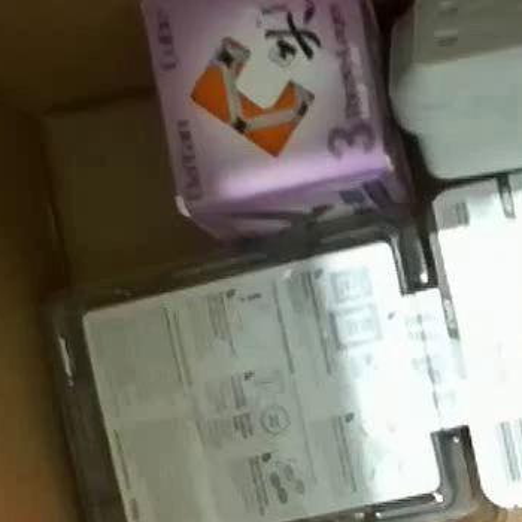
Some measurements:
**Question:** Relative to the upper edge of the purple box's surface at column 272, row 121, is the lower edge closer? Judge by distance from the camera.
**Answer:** Yes.

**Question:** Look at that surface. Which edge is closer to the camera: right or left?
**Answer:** Right.

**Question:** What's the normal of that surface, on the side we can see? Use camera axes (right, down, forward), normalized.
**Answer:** [-0.25, -0.16, -0.96]

